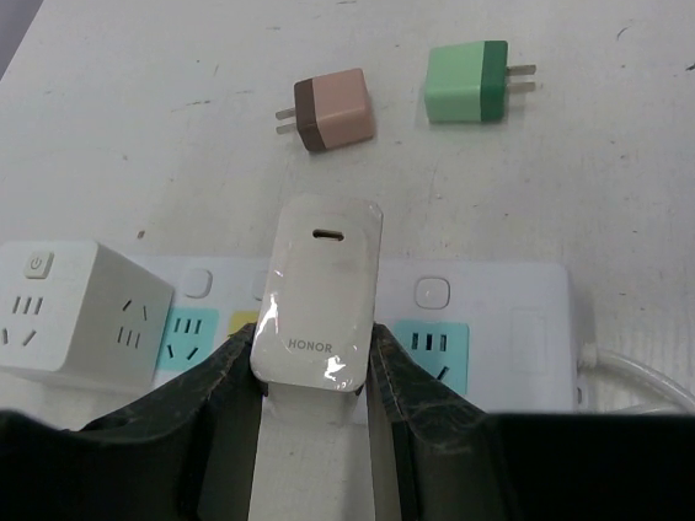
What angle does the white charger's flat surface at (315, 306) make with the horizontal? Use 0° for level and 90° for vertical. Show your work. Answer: Normal (right, down, forward): (0.02, -0.45, -0.90)
Up: (-0.23, -0.41, -0.88)
Result: 15 degrees.
